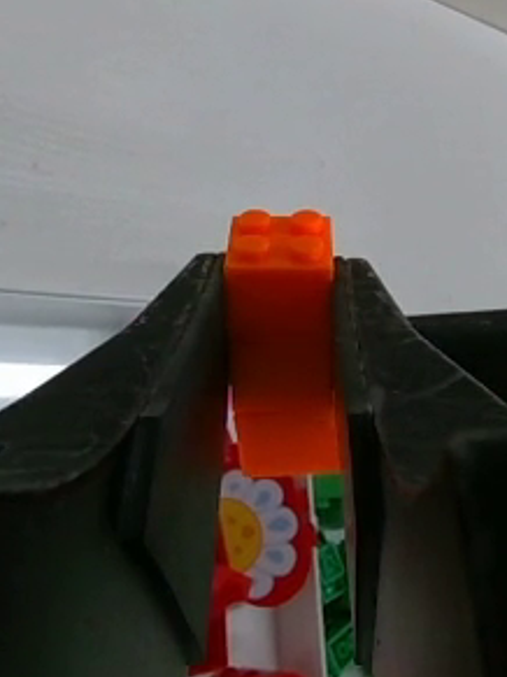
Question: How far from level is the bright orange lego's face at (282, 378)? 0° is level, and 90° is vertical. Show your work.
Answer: Normal (right, down, forward): [-0.03, 0.55, -0.84]
Up: [0.62, -0.17, -0.76]
Result: 58 degrees

